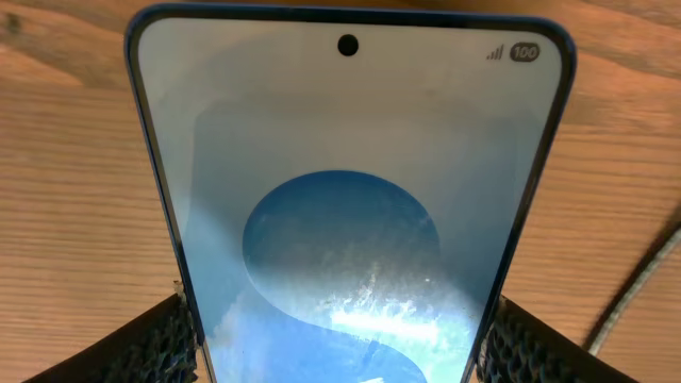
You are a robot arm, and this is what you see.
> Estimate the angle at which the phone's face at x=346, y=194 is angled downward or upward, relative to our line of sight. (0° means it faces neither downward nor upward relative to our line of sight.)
26 deg down.
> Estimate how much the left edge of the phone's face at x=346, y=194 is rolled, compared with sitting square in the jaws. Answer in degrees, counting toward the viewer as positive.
-1
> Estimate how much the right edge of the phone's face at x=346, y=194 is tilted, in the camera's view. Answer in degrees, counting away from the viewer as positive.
-1
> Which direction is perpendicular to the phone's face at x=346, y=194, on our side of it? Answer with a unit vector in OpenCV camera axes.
[-0.03, 0.43, -0.90]
